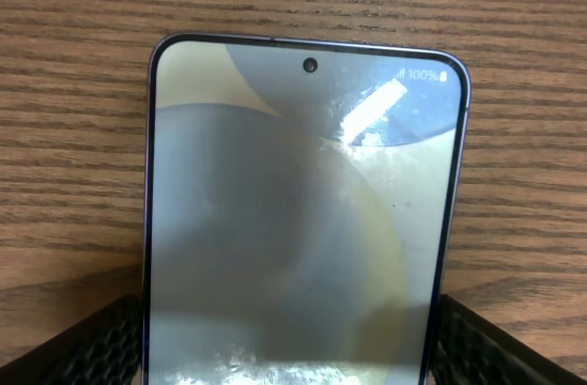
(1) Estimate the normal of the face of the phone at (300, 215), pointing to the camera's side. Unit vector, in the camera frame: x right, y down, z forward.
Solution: [0.06, 0.13, -0.99]
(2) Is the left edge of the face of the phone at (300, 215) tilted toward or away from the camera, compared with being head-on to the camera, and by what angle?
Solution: 4 deg toward the camera
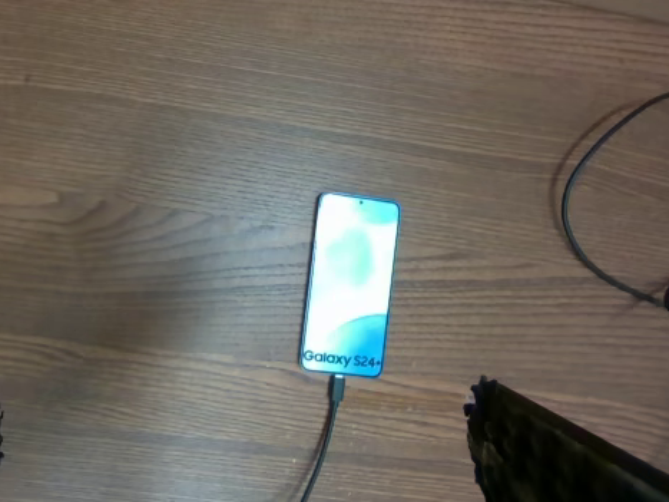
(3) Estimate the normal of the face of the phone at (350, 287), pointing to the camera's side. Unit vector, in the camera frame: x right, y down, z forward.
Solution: [0.32, -0.01, -0.95]
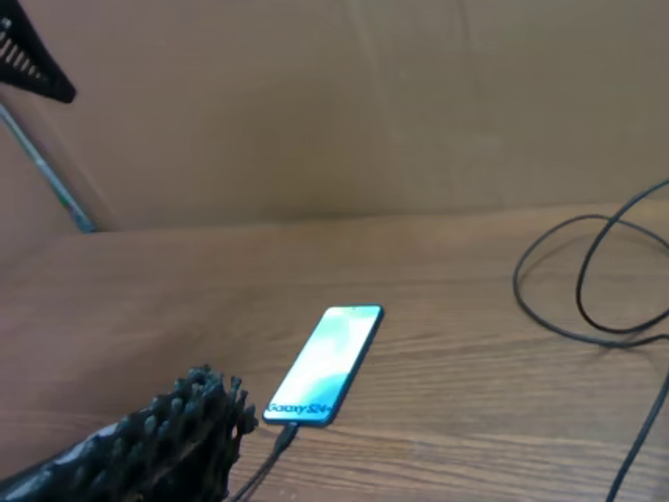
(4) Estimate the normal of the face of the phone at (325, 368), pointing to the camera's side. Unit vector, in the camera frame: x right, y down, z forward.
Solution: [-0.35, -0.80, -0.49]
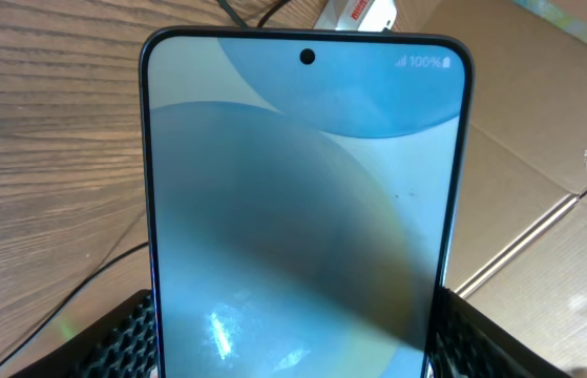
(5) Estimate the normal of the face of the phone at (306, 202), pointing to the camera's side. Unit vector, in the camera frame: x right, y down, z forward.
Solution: [0.01, 0.26, -0.97]
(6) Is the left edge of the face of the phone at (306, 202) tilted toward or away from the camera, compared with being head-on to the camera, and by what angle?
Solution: 3 deg toward the camera
